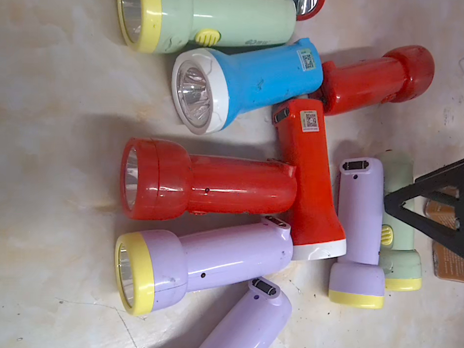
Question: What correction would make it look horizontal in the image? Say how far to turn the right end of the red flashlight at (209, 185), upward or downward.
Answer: Turn it 4 deg up

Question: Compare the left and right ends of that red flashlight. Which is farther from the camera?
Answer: Right

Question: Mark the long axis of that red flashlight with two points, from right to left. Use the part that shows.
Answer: (296, 192) and (120, 178)

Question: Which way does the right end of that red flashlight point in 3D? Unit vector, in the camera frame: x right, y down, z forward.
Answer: [0.81, 0.08, 0.58]

